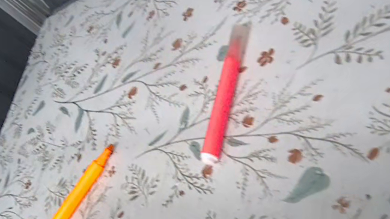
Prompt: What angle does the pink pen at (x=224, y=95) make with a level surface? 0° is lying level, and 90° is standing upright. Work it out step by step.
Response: Ends: lower (x=208, y=164); upper (x=241, y=23)
Axis, upper to lower (right, down, forward): [-0.23, 0.87, -0.43]
Up: [-0.57, -0.48, -0.66]
Result: 0 degrees

